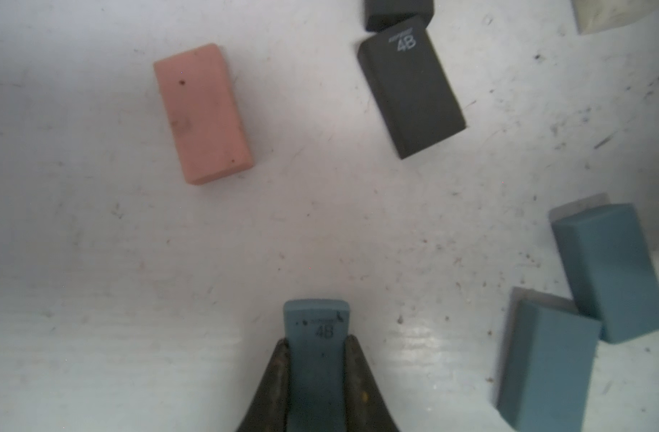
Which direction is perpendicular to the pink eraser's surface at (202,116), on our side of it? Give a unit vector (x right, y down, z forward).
x=0.06, y=0.00, z=-1.00
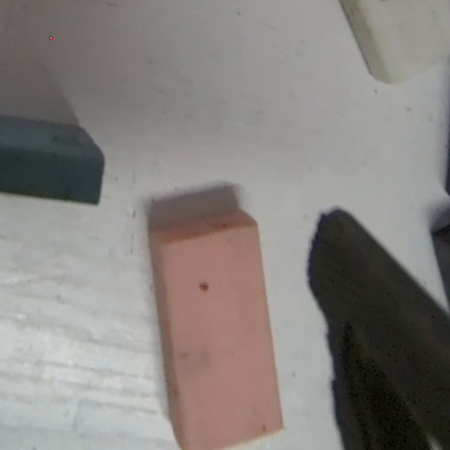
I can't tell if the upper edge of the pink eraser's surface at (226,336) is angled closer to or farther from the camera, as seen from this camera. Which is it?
Closer to the camera.
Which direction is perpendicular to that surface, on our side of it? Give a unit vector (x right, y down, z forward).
x=0.39, y=0.34, z=-0.86
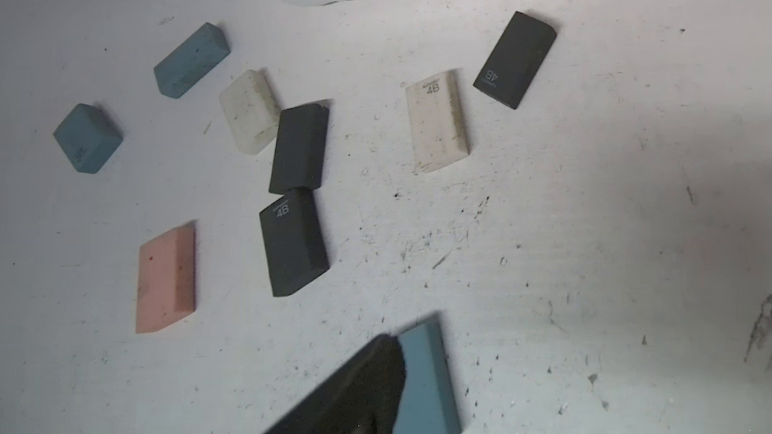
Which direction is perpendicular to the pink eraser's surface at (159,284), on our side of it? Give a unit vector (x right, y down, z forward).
x=-0.61, y=-0.12, z=-0.78
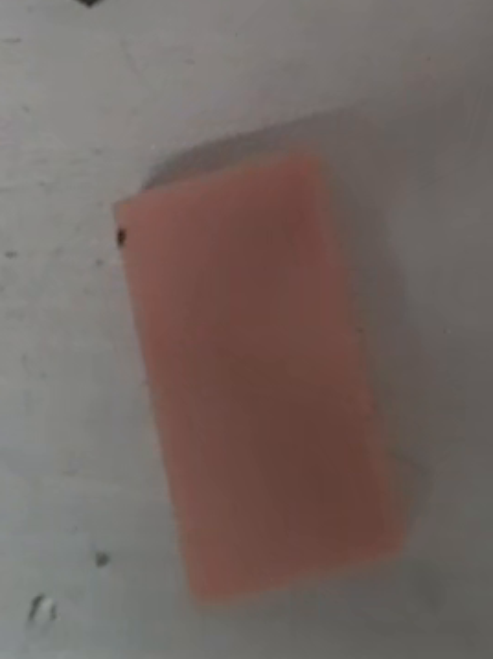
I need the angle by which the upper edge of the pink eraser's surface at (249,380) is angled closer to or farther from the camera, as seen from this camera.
Closer to the camera by 7°.
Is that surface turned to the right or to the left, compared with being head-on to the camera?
To the left.
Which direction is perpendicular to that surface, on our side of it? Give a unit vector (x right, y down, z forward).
x=-0.15, y=0.08, z=-0.99
